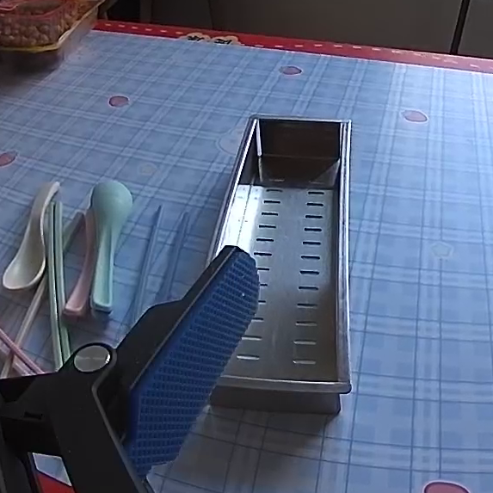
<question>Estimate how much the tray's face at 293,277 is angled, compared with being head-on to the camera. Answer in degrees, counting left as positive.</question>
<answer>4</answer>
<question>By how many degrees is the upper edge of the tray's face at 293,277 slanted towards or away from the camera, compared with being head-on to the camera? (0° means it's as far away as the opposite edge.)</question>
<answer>away from the camera by 42°</answer>
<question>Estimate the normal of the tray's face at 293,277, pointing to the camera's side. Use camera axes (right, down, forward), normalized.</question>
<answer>[-0.09, -0.71, -0.70]</answer>
